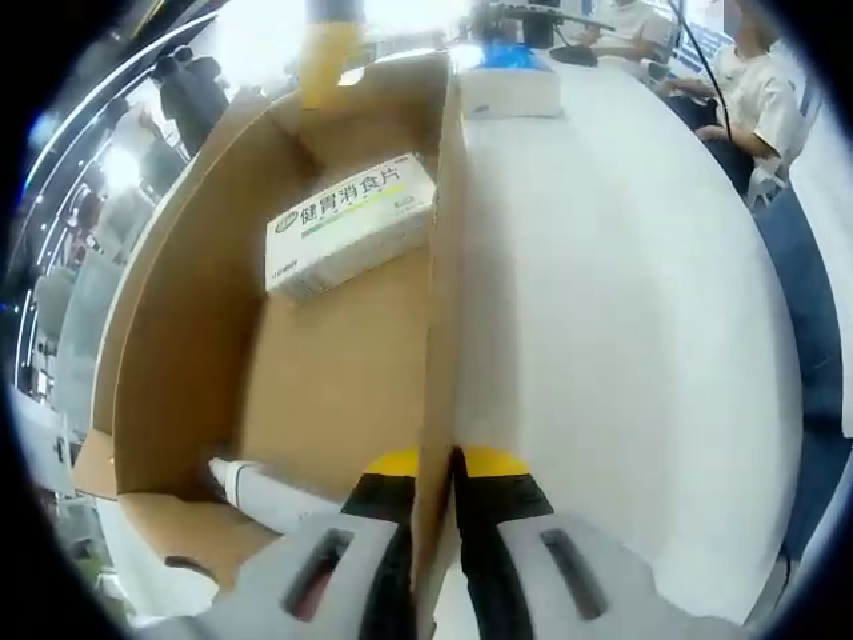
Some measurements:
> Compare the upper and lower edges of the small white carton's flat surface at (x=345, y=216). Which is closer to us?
Lower.
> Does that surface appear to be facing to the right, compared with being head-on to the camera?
Nope.
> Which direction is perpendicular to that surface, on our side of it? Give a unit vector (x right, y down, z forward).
x=-0.18, y=-0.37, z=-0.91
